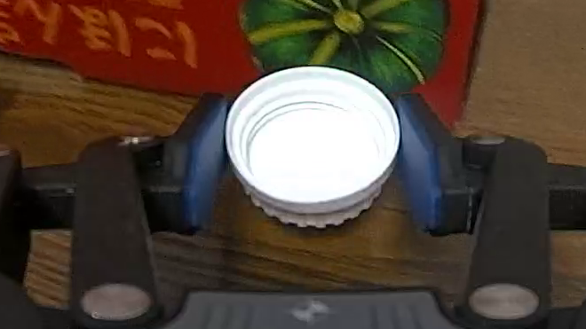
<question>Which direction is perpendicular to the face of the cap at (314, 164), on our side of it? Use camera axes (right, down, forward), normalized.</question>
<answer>x=-0.01, y=-0.62, z=-0.78</answer>
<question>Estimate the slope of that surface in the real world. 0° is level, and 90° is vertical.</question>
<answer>3 deg</answer>
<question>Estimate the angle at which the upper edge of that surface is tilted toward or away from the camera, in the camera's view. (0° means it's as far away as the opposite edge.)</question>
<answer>39 deg away</answer>
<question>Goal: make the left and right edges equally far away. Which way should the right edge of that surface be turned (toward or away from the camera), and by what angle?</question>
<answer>turn it 1 deg toward the camera</answer>
